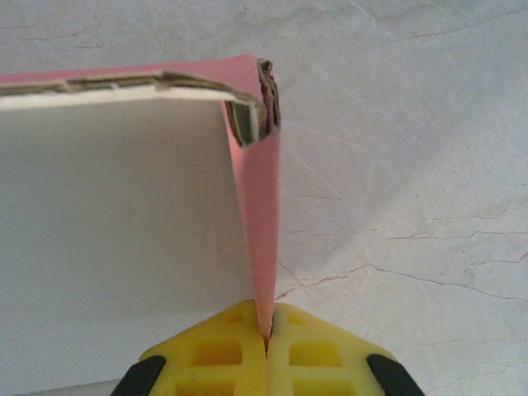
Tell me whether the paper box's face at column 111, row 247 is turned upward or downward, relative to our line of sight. downward
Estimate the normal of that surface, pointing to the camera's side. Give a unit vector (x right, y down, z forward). x=0.18, y=0.11, z=-0.98
